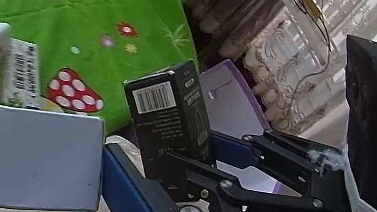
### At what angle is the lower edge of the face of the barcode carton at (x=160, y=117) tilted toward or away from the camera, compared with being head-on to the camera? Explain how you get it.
Normal (right, down, forward): (-0.28, 0.32, -0.91)
Result: away from the camera by 21°

